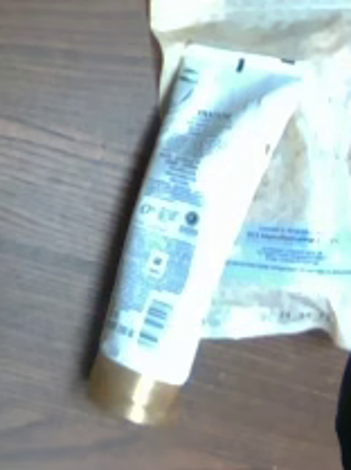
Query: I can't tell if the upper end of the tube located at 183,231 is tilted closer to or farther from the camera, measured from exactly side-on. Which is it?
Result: Farther
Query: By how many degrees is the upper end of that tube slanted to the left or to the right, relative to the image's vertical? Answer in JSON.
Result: {"direction": "right", "degrees": 18}
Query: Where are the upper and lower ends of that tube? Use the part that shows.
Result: 243,48 and 121,417
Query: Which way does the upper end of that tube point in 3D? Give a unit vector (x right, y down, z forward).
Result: [0.32, -0.93, 0.16]
